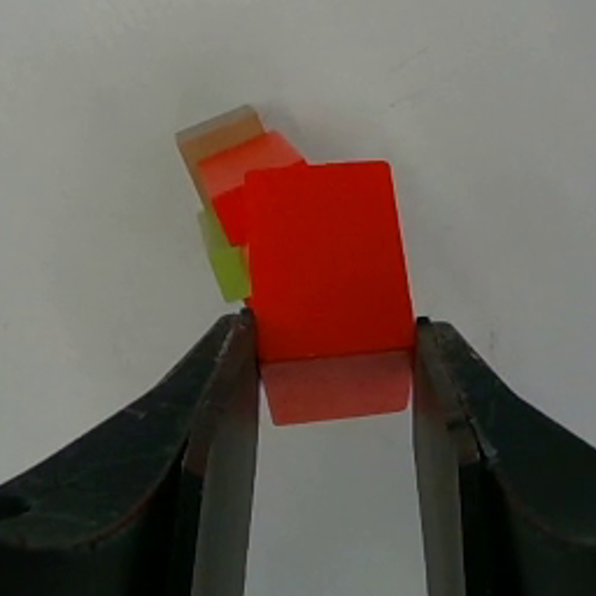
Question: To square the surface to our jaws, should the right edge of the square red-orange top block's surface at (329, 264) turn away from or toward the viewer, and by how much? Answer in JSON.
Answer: {"turn": "toward", "degrees": 6}

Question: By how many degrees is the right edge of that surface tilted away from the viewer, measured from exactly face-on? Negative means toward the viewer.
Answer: 4

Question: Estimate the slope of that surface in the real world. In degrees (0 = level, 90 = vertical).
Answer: 35°

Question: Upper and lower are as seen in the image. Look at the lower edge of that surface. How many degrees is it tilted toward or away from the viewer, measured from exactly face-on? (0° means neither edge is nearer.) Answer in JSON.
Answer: {"direction": "toward", "degrees": 19}

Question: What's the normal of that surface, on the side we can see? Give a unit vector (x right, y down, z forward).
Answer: (0.04, -0.29, -0.96)

